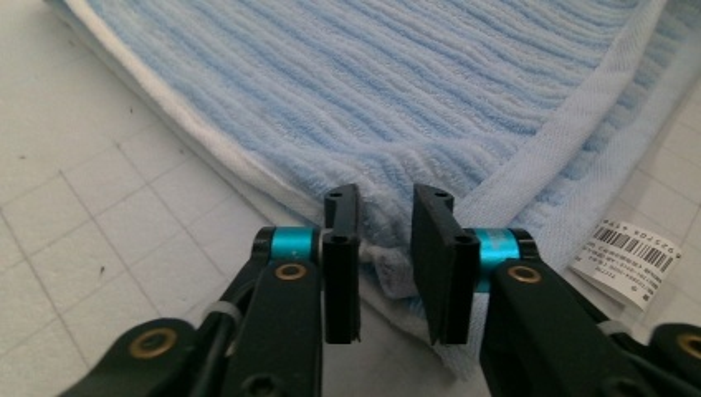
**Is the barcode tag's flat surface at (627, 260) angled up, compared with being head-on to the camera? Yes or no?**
Yes

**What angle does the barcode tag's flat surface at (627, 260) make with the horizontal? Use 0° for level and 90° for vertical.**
1°

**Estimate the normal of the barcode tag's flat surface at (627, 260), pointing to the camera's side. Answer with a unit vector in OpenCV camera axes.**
x=0.06, y=-0.53, z=-0.85

